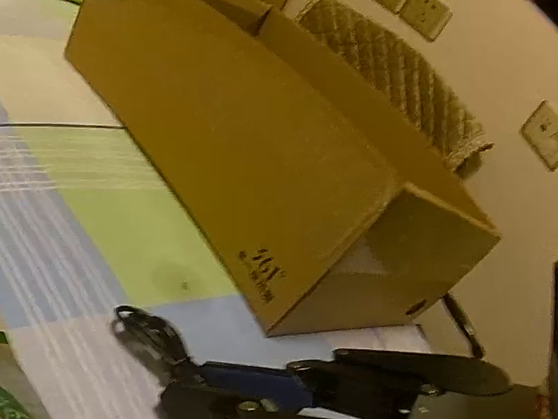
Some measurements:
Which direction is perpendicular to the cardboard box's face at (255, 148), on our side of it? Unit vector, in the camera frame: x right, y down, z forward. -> x=-0.64, y=-0.05, z=-0.77
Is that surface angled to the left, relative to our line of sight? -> yes
